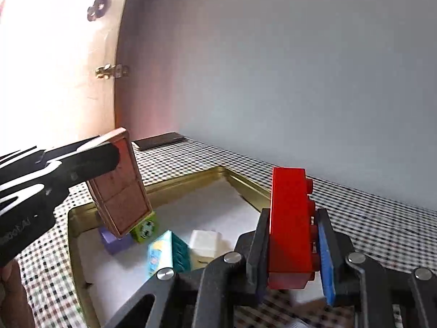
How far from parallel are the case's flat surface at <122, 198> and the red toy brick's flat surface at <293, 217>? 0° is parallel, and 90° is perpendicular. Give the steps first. Normal (right, down, forward): [0.74, 0.29, -0.60]
Other normal: [-0.19, -0.69, -0.69]
Result: 86 degrees
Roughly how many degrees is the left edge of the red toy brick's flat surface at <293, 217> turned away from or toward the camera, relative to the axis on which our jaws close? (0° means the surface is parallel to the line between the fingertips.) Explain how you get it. Normal (right, down, forward): [-0.19, -0.69, -0.69]
Line between the fingertips: [0.95, 0.01, -0.32]
Result: toward by 2 degrees
